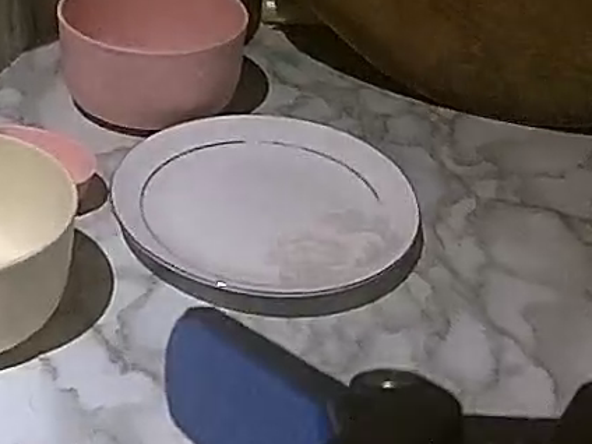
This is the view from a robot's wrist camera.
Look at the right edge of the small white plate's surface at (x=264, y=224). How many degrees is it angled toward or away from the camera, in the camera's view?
Away by 8°.
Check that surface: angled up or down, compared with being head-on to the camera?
Up.
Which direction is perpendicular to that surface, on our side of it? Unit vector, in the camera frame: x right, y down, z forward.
(0.10, -0.82, -0.57)
